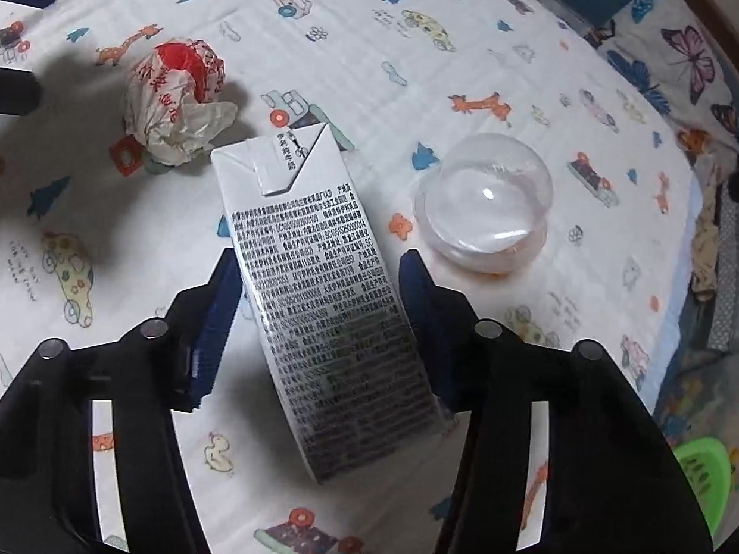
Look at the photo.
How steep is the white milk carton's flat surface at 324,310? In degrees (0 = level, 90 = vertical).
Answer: 4 deg
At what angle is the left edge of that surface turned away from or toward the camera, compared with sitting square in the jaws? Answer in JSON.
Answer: {"direction": "toward", "degrees": 7}
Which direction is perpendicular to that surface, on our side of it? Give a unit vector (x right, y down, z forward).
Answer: x=0.25, y=-0.13, z=-0.96
